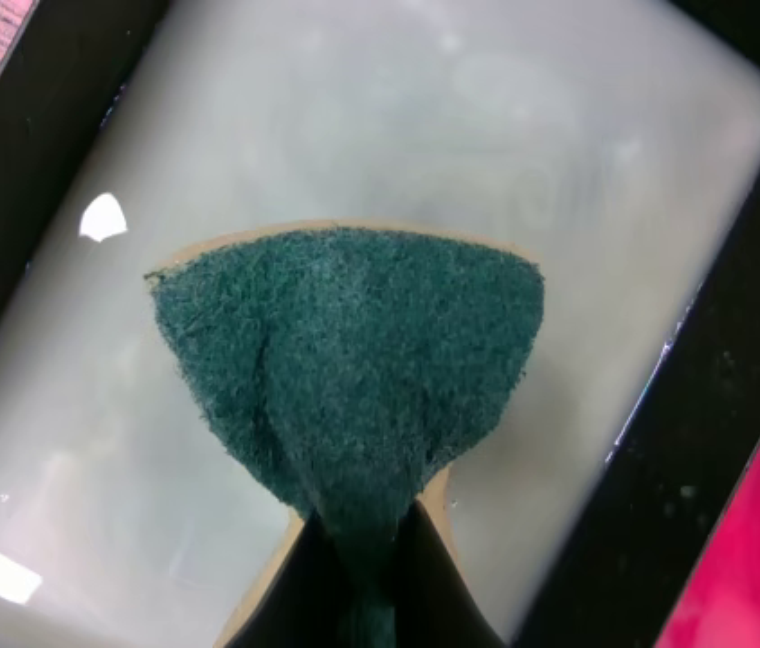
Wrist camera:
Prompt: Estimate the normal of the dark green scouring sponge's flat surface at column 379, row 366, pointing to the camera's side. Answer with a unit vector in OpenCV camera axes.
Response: x=0.10, y=-0.01, z=-0.99

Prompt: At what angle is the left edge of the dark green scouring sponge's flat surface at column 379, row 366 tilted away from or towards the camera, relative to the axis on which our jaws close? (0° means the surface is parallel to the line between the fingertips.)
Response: Towards by 5 degrees.

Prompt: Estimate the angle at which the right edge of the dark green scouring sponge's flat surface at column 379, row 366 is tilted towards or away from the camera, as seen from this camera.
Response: Away by 6 degrees.

